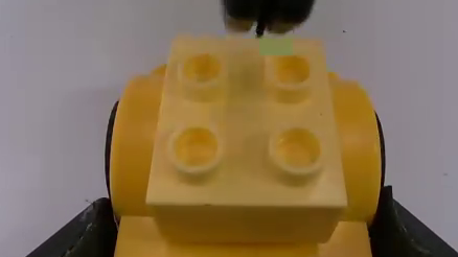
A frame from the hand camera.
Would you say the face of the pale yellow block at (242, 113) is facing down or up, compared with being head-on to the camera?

Up.

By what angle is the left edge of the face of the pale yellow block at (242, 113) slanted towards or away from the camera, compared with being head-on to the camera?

2 degrees towards.

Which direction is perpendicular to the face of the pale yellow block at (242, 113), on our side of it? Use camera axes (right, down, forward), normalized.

[0.00, -0.48, -0.88]

